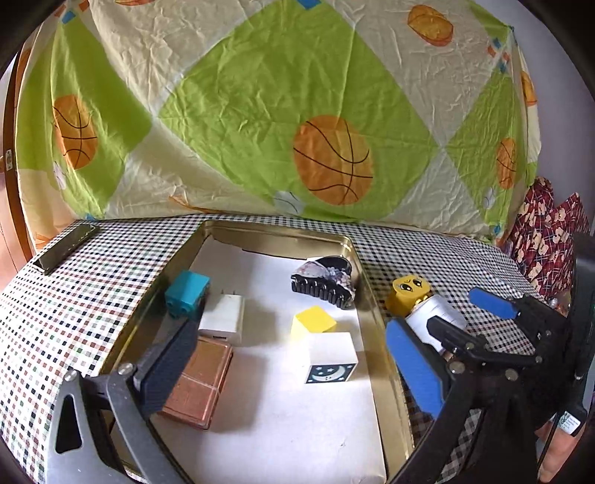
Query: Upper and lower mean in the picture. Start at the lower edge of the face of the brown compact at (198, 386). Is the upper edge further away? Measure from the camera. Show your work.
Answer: Normal (right, down, forward): [0.20, -0.86, -0.46]
Result: yes
